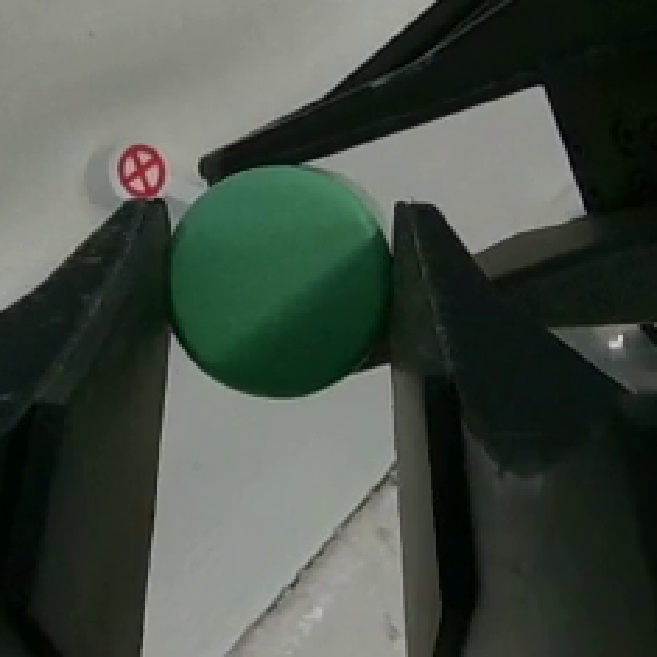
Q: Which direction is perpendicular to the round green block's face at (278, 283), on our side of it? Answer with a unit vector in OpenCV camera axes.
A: x=0.06, y=0.02, z=-1.00
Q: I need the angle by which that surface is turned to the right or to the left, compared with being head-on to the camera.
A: 1° right.
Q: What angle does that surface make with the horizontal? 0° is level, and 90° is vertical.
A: 38°.
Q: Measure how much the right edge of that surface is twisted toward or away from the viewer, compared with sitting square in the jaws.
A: 2° away.
